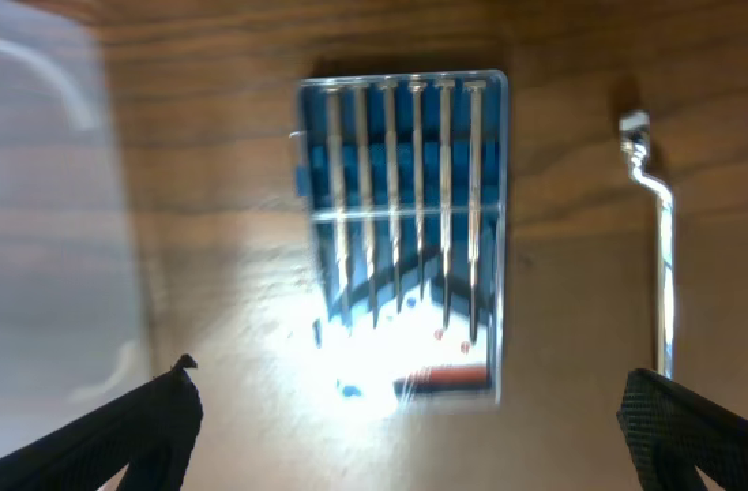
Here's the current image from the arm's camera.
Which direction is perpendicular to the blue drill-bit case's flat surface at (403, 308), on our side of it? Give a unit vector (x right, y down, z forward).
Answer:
(-0.06, 0.39, -0.92)
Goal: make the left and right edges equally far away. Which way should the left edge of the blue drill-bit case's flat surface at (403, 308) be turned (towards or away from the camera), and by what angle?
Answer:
0°.
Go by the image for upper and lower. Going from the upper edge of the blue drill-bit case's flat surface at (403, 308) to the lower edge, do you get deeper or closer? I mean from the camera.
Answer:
Deeper.
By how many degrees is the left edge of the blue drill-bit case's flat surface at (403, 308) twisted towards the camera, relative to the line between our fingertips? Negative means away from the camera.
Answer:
1
